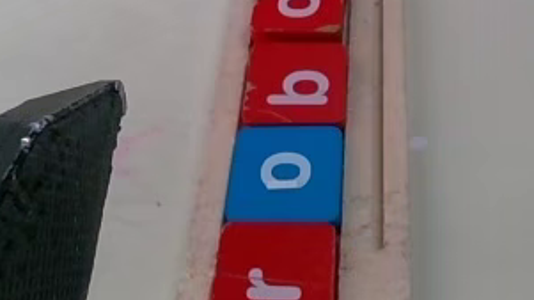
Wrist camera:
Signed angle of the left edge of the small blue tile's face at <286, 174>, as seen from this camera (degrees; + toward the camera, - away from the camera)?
-8
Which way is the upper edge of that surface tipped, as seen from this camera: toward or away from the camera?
Away from the camera
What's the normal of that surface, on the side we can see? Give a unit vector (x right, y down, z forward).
x=-0.14, y=-0.55, z=-0.83
